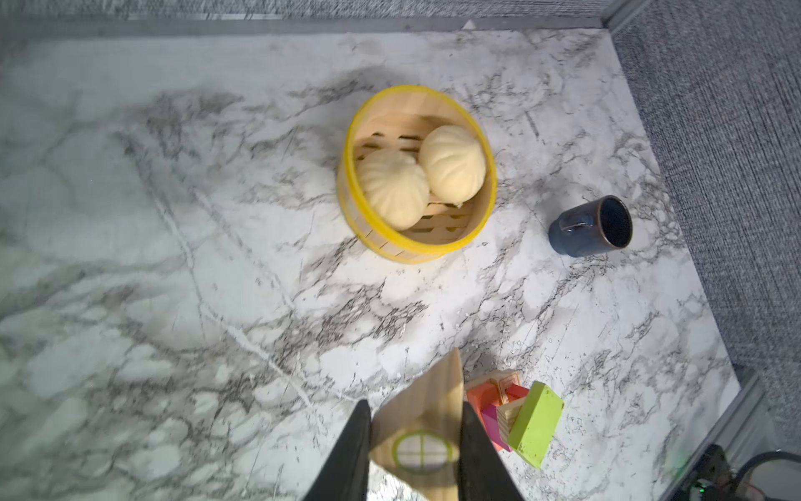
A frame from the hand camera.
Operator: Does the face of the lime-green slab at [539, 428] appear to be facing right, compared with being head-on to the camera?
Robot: Yes
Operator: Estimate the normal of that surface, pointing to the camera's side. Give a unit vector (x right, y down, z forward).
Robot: [0.33, -0.18, -0.93]
